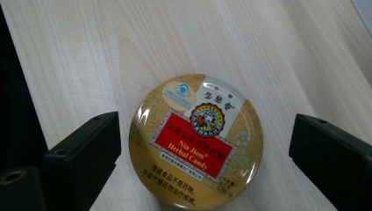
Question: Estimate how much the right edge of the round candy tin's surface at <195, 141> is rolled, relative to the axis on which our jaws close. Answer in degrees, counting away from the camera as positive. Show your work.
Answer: Normal (right, down, forward): (0.03, -0.14, -0.99)
Line between the fingertips: (1.00, 0.01, 0.01)
Result: 1

